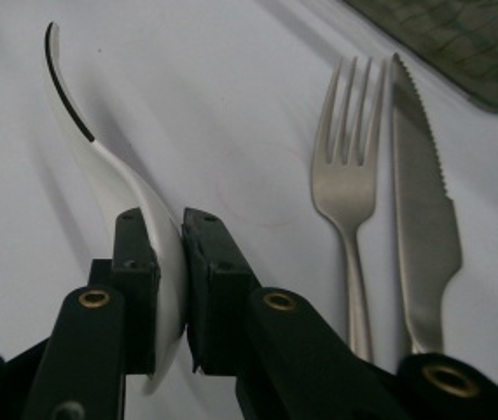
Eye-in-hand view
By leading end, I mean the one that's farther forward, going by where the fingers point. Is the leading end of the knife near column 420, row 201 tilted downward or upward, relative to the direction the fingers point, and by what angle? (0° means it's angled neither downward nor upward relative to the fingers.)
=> 48 degrees up
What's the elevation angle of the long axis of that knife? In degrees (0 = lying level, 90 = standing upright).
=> 0 degrees
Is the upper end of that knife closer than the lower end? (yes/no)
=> no
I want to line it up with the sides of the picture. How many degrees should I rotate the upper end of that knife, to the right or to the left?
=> turn it 6 degrees right
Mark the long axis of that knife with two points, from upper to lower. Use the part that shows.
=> column 405, row 52 and column 435, row 355
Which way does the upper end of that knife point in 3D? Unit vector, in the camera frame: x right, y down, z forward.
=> (0.09, -0.89, 0.44)
